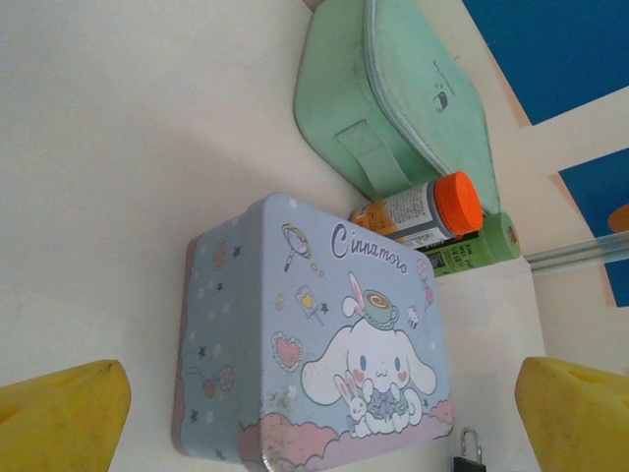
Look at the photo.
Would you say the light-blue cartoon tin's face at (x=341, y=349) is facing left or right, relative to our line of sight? right
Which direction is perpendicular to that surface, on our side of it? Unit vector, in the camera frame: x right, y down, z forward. (0.73, -0.26, -0.64)
